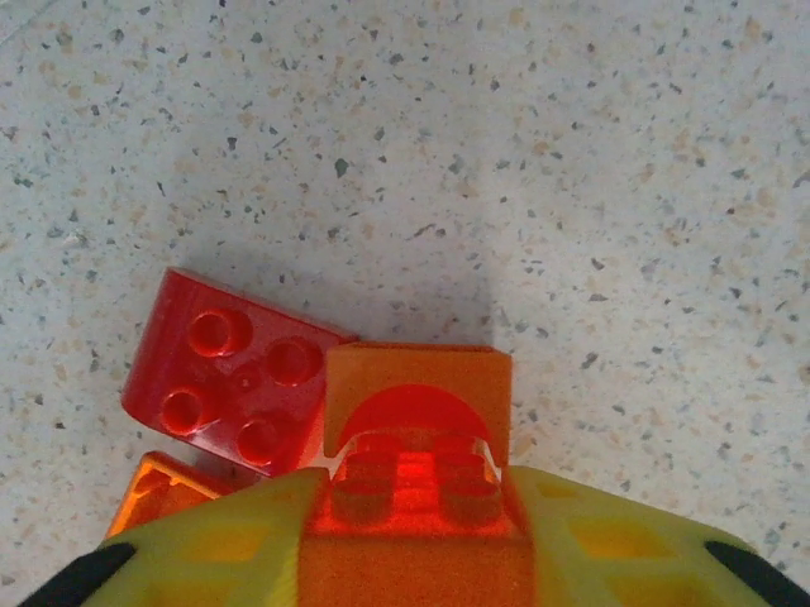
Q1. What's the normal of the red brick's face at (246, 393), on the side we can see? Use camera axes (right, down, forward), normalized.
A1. (-0.08, -0.07, -0.99)

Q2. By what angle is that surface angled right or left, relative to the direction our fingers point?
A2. Left by 4°.

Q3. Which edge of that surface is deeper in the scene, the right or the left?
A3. The left edge.

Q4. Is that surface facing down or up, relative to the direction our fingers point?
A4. Up.

